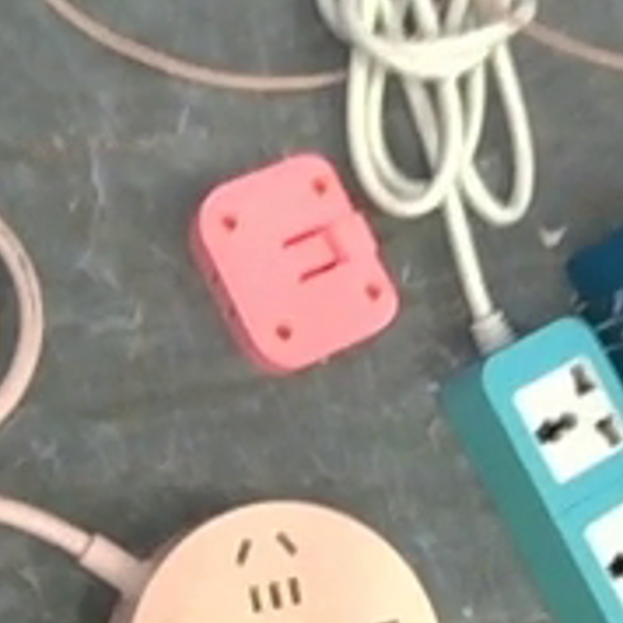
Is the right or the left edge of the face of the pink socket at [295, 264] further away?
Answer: right
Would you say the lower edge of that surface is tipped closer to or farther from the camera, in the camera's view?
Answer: closer
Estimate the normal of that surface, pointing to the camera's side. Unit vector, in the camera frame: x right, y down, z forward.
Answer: x=0.35, y=-0.26, z=-0.90
